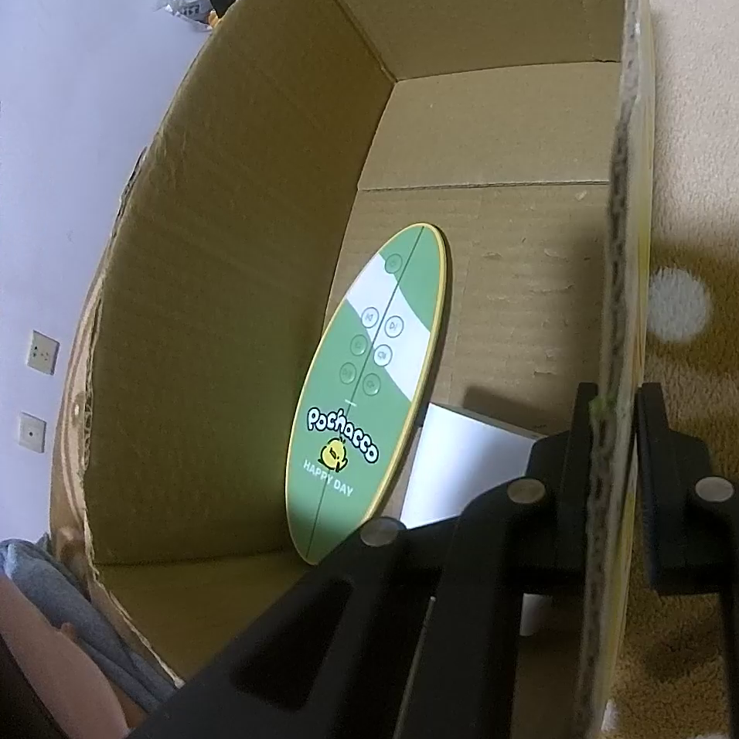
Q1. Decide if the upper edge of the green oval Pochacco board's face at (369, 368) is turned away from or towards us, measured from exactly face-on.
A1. Away from us.

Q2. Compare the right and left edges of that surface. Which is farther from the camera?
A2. The left edge.

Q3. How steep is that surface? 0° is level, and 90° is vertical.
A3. 2 degrees.

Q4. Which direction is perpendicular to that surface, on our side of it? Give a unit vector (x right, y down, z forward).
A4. (-0.58, -0.24, -0.78)

